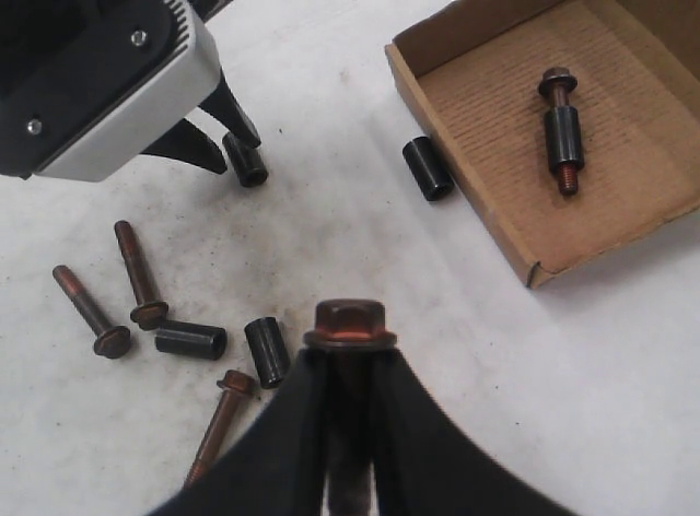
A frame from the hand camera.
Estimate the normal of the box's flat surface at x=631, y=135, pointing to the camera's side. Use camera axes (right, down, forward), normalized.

x=-0.19, y=-0.32, z=-0.93

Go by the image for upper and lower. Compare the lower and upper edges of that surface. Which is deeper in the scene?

the upper edge

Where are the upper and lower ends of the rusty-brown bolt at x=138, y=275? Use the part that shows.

x=121, y=220 and x=155, y=328

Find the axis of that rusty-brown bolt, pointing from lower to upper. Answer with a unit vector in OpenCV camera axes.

x=-0.44, y=-0.77, z=0.46

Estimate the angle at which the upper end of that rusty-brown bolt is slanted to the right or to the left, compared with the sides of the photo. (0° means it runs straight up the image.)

17° to the left

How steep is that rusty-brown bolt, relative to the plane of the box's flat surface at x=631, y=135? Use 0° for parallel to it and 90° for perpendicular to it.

6°

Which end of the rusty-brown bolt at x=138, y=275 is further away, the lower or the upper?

the upper end

